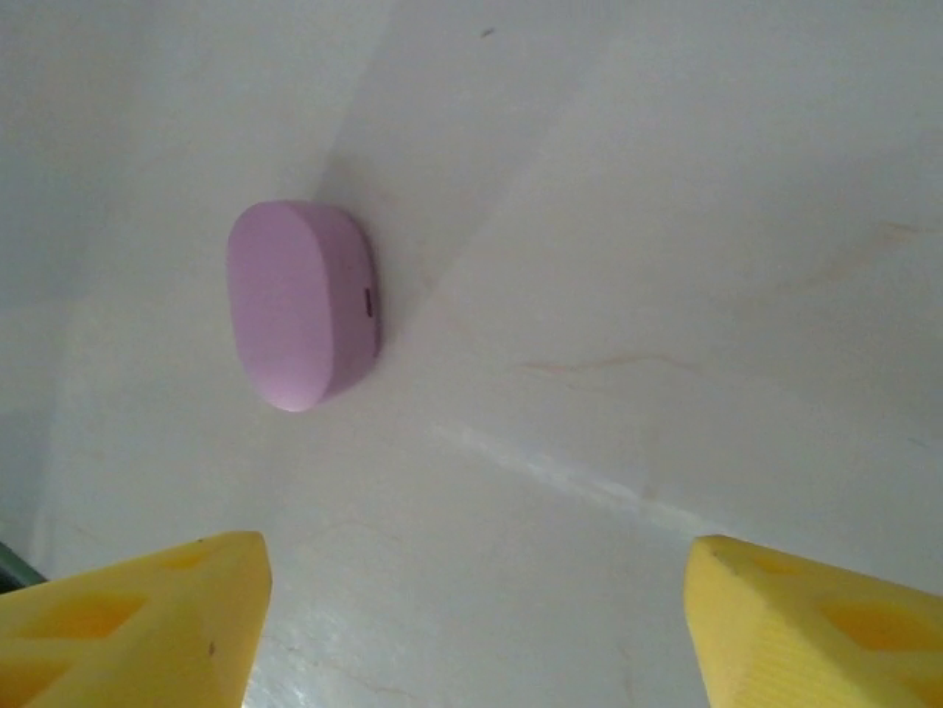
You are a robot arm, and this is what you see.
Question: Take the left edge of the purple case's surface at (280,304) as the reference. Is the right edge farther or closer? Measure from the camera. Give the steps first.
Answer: Normal (right, down, forward): x=-0.48, y=0.22, z=-0.85
Result: Closer

